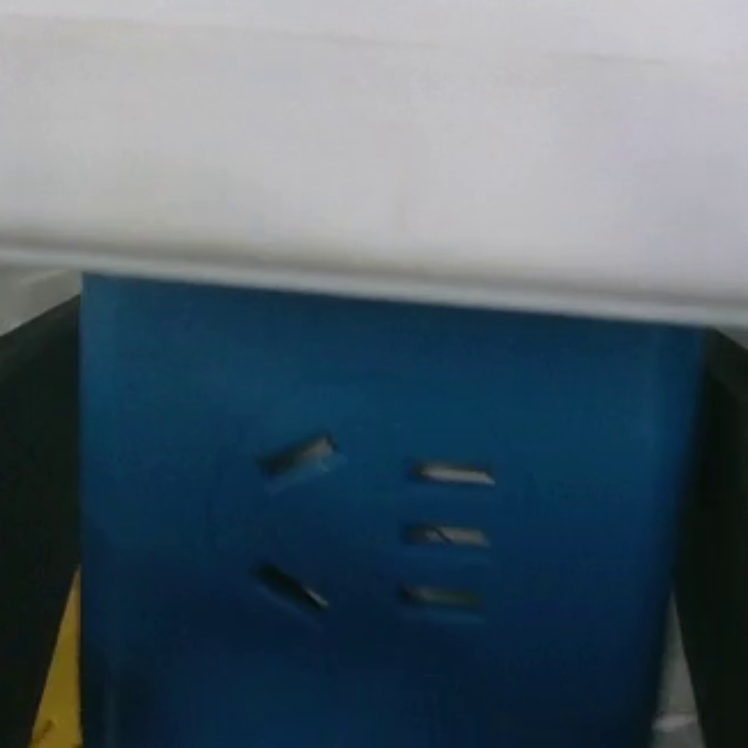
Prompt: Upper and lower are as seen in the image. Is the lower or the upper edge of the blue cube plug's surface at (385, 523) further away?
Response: lower

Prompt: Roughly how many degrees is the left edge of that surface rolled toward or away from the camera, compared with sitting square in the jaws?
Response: 4 degrees away

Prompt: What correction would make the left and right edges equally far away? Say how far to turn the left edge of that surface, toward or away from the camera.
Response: turn it 7 degrees toward the camera

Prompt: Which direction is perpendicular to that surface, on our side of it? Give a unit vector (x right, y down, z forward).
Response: x=-0.12, y=0.31, z=-0.94

